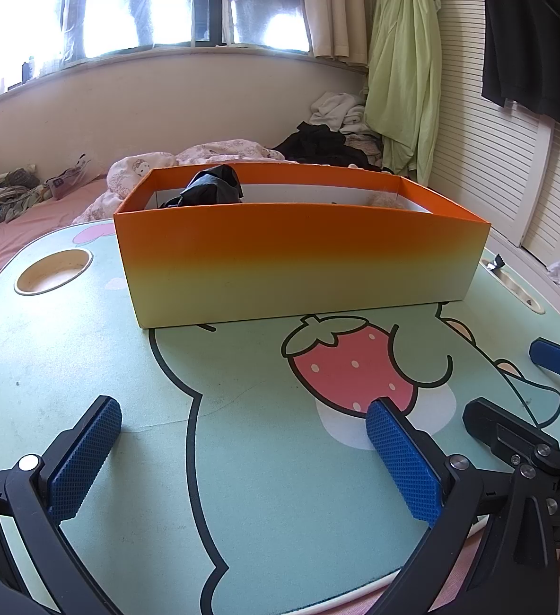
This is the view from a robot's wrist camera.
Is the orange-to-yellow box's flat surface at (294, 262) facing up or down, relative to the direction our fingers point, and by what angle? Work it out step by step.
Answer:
Normal (right, down, forward): [0.22, 0.62, -0.75]
Fingers: [-0.14, -0.23, 0.96]
Result: Down by 26°
